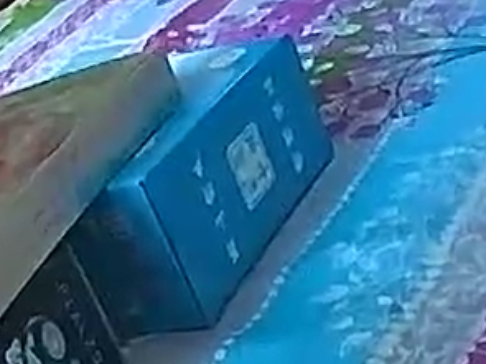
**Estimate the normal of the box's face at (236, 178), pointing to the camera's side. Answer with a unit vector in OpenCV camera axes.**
[0.84, -0.14, -0.52]

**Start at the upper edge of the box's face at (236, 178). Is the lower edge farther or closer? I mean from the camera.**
closer

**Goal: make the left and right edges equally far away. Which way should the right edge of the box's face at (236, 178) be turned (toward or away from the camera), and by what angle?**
turn it toward the camera by 58°

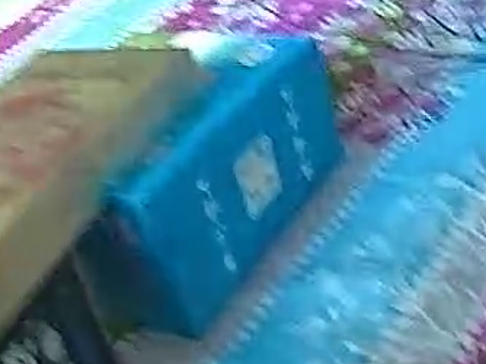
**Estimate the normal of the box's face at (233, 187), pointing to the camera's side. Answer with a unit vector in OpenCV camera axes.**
[0.80, 0.06, -0.60]

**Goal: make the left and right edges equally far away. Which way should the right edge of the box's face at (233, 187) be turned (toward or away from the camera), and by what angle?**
turn it toward the camera by 52°

